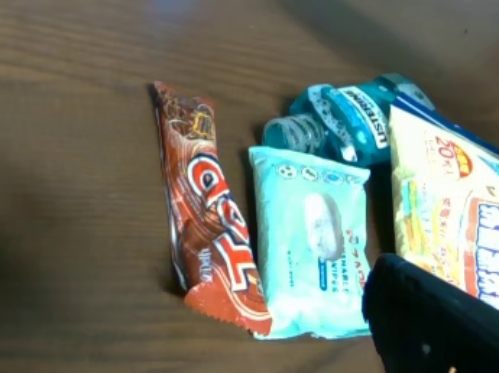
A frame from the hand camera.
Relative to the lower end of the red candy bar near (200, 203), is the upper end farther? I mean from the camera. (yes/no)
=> Yes.
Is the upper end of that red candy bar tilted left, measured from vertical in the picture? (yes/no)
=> Yes.
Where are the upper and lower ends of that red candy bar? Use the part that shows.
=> (170, 78) and (233, 342)
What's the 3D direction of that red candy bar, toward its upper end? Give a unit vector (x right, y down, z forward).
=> [-0.26, -0.83, 0.49]
